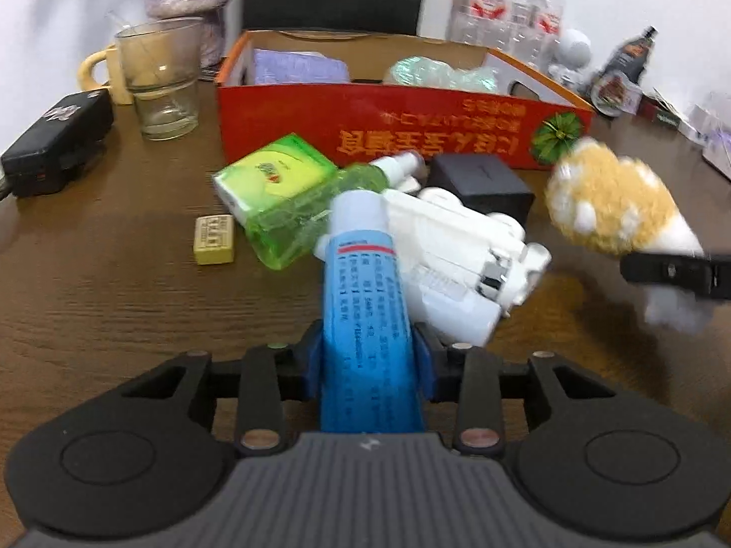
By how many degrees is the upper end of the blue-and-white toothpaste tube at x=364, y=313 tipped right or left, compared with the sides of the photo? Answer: Left by 6 deg
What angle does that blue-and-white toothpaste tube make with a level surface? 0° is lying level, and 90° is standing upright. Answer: 6 deg
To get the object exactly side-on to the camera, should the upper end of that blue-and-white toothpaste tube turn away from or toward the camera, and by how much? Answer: Turn it toward the camera by 35 deg
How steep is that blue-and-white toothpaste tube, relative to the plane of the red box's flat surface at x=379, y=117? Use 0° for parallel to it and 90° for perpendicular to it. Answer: 84 deg
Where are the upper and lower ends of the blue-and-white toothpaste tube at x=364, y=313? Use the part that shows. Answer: x=353, y=190 and x=377, y=435
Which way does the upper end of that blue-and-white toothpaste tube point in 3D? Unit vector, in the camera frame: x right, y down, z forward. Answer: [-0.08, -0.79, 0.60]
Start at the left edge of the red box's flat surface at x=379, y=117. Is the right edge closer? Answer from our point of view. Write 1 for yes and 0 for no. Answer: 0
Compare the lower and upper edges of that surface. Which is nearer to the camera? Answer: The upper edge
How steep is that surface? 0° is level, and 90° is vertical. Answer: 87 deg
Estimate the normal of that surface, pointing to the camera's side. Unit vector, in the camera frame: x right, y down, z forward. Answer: [0.18, 0.76, -0.62]
